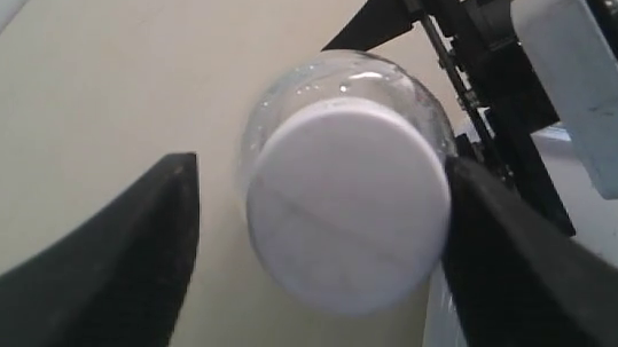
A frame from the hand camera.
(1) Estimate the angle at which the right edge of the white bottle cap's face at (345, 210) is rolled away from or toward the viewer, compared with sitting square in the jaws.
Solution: 2 degrees toward
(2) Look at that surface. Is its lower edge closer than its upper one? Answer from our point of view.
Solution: no
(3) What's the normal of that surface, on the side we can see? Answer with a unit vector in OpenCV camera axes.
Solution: (-0.05, 0.25, -0.97)
